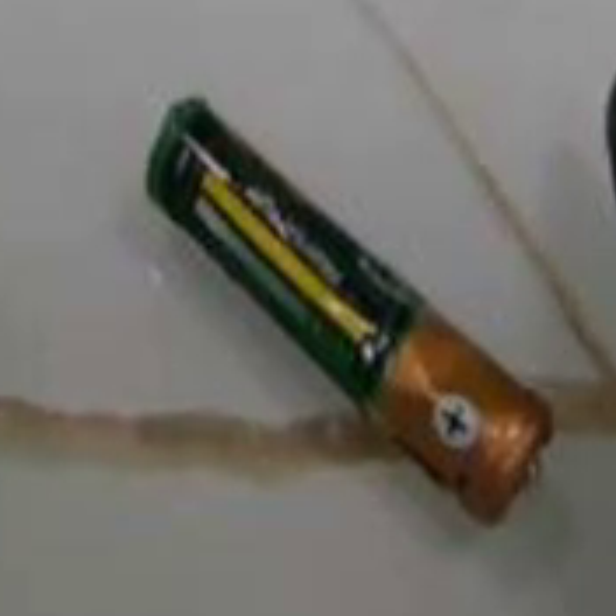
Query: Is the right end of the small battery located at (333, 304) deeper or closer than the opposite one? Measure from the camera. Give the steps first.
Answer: Ends: right (528, 481); left (154, 140)
Axis, left to right (right, down, forward): [0.81, 0.56, -0.16]
Result: Closer
